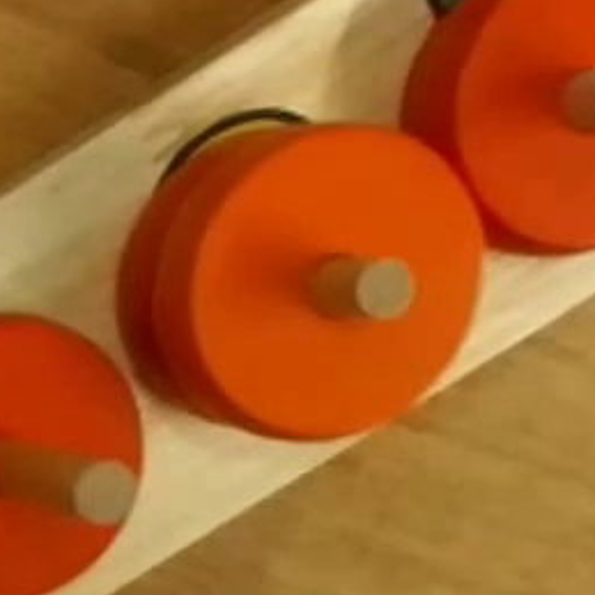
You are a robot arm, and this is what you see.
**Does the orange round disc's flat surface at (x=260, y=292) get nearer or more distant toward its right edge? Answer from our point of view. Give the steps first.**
Normal (right, down, forward): (0.43, 0.11, -0.90)
Result: More distant.

